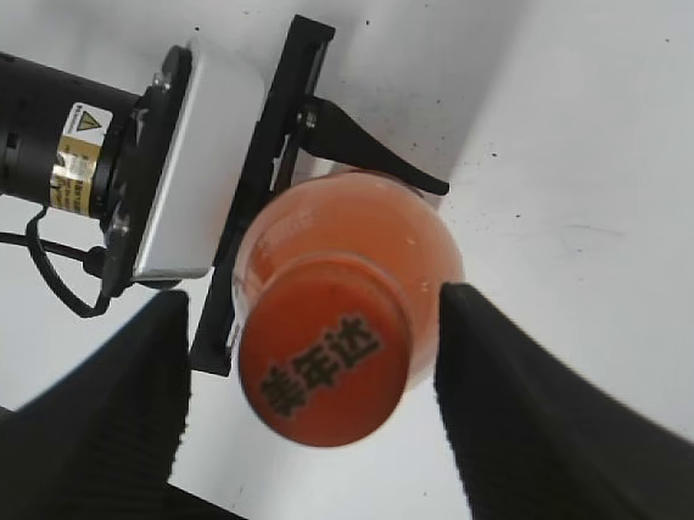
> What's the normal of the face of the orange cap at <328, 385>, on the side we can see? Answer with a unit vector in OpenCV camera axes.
x=0.00, y=0.27, z=-0.96
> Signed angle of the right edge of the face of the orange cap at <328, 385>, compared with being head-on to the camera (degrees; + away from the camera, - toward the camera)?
-2
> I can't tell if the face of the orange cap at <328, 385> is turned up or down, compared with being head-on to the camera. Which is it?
down
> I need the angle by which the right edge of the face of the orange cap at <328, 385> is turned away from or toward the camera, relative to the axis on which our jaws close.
4 deg toward
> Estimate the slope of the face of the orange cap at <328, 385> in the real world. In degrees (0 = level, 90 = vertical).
9 deg
